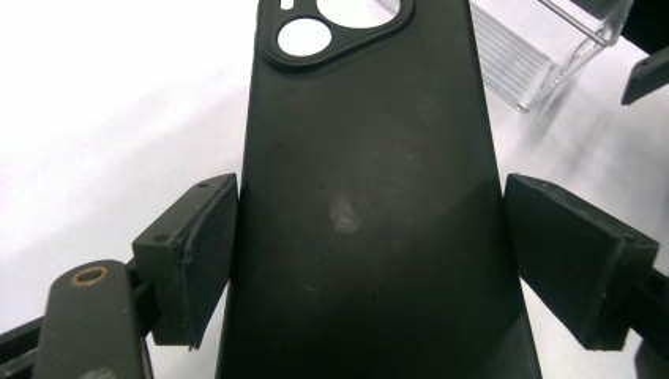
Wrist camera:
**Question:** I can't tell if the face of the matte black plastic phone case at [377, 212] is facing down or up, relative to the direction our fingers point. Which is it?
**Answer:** up

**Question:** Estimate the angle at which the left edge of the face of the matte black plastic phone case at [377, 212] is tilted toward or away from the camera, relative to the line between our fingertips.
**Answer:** 4° away

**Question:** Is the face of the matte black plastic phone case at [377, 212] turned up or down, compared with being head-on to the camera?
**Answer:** up

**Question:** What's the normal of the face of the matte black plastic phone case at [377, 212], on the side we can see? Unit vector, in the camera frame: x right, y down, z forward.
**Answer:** [-0.07, -0.32, -0.94]

